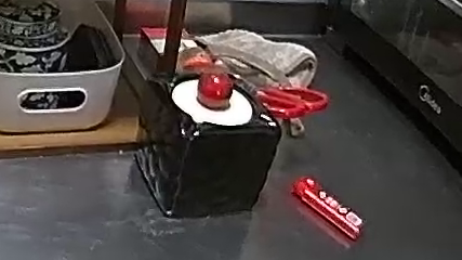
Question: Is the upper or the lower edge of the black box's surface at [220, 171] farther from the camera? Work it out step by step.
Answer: Normal (right, down, forward): x=0.42, y=0.49, z=-0.76
Result: lower

